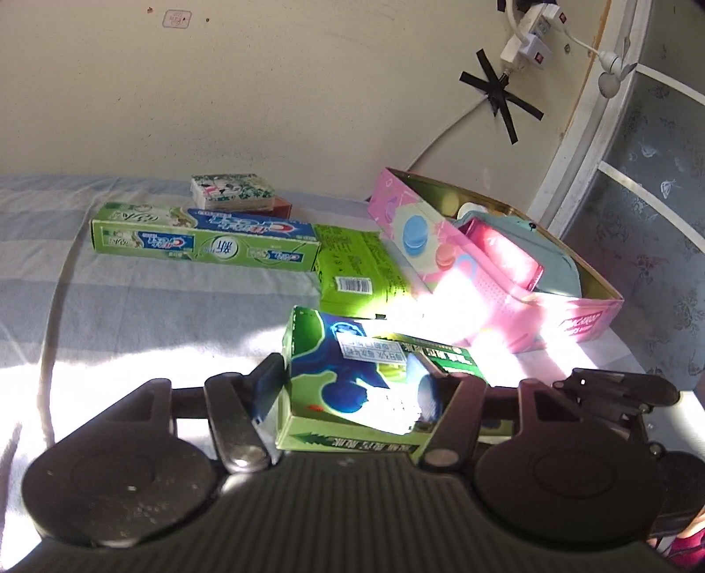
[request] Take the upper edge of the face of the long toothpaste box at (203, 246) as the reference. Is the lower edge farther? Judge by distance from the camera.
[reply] yes
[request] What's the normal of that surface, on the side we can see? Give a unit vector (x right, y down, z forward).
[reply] [0.30, 0.55, -0.78]
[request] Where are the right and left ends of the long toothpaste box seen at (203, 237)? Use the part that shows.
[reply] (318, 252) and (90, 225)
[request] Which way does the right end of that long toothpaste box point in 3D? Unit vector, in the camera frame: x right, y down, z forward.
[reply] [0.91, 0.10, 0.40]
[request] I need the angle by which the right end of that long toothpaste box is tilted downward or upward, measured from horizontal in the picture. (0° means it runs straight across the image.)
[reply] 7° down
